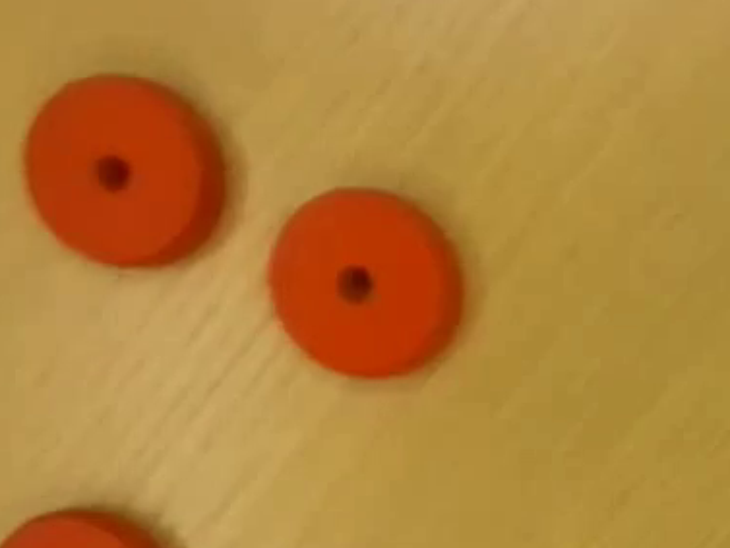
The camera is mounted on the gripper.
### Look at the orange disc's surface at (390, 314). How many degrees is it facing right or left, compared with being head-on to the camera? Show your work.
Normal (right, down, forward): x=-0.38, y=0.02, z=-0.93
Result: left by 21 deg

